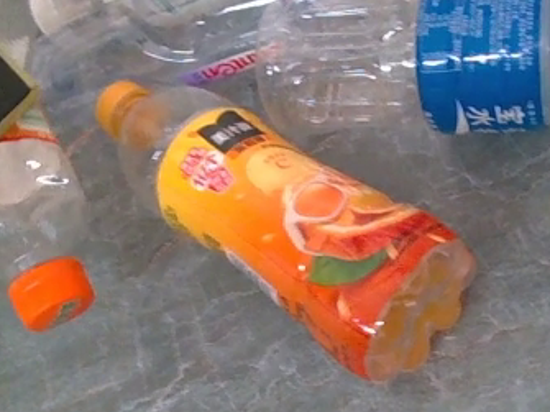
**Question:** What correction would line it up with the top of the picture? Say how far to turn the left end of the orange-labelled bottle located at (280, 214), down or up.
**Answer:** turn it down by 37 degrees

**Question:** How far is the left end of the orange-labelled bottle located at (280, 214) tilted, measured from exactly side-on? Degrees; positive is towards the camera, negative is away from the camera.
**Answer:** -39

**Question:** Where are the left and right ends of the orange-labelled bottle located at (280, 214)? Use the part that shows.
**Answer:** (109, 85) and (444, 338)

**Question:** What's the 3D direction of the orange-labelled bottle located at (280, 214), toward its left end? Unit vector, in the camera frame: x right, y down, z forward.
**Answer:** [-0.65, -0.49, 0.59]

